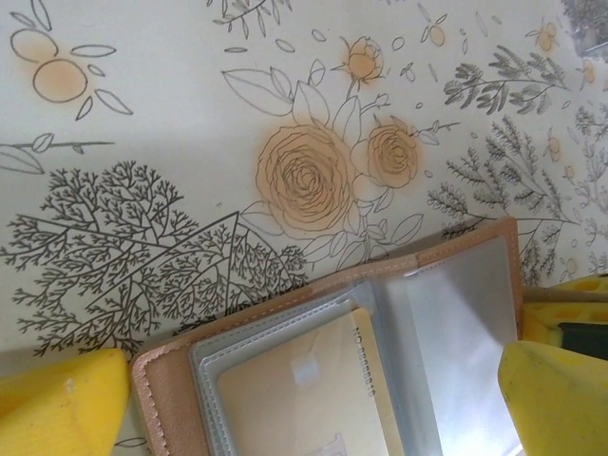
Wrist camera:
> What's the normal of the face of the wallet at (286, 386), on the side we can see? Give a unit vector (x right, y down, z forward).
[0.45, -0.06, -0.89]
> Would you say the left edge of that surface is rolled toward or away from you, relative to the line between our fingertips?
toward
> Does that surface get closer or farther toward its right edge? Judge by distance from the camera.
farther
